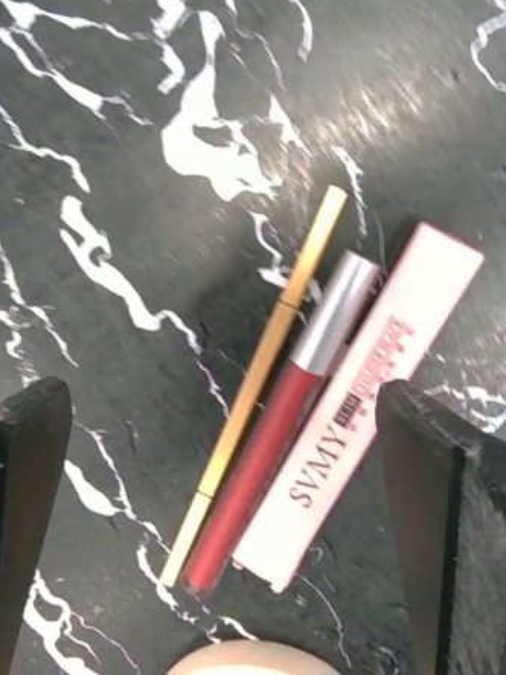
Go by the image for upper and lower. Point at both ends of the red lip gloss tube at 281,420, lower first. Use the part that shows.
189,591 and 367,260
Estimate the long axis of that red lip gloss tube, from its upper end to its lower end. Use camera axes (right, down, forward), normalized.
x=-0.44, y=0.86, z=0.25
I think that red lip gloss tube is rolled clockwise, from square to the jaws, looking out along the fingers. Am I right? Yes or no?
yes
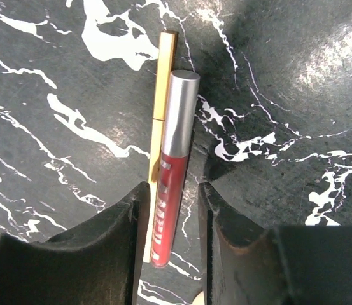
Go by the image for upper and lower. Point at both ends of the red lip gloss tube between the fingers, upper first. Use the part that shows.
186,70 and 159,267
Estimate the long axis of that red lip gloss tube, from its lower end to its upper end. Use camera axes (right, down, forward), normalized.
x=0.12, y=-0.85, z=-0.52
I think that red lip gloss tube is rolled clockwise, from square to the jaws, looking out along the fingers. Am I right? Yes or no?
yes
